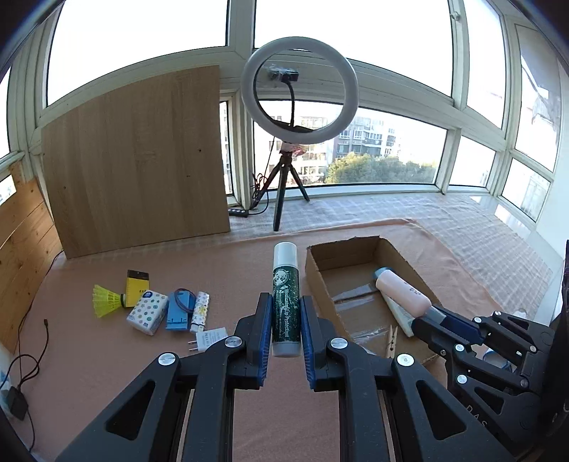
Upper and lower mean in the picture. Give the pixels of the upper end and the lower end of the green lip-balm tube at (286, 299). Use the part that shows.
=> (286, 241) and (286, 357)
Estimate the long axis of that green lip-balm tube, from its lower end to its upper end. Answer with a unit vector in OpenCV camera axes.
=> [0.00, -0.73, 0.68]
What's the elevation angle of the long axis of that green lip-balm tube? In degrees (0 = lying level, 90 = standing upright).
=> 13°
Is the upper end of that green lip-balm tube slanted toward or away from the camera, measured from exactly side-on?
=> away from the camera
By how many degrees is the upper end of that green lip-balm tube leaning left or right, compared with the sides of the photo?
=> 0°
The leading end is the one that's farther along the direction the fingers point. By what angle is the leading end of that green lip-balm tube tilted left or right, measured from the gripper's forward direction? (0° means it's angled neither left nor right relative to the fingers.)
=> 0°
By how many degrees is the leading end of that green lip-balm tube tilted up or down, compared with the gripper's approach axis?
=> 35° up
